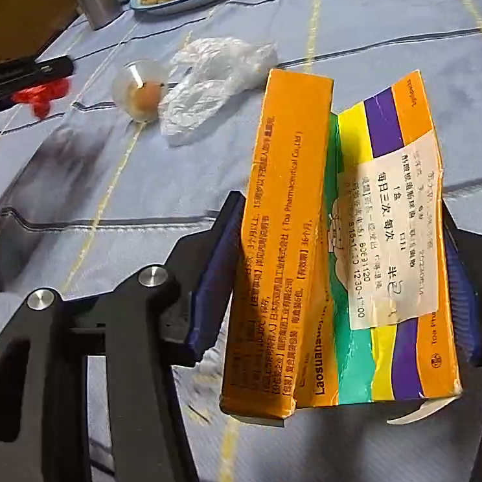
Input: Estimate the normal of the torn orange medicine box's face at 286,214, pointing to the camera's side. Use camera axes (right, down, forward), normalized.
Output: [-0.15, -0.17, -0.97]
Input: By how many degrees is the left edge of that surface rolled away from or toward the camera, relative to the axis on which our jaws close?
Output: Toward by 4°
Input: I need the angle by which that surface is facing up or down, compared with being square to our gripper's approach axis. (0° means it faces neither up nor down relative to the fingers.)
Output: Up by 45°
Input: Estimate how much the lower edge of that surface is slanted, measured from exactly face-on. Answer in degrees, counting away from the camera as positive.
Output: -13
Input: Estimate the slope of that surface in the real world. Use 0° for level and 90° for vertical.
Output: 28°
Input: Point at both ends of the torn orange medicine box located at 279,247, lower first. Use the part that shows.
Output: 266,419 and 298,72
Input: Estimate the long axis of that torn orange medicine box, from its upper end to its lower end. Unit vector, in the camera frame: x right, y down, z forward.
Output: [-0.13, 0.98, -0.15]
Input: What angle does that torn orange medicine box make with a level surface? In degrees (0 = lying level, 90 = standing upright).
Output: 20°
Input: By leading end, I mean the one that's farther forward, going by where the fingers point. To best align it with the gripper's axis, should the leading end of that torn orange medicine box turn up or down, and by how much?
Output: Turn it down by 45°
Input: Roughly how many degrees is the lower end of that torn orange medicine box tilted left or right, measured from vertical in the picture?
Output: Left by 5°
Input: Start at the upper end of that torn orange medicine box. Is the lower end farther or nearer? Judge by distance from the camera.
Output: Nearer
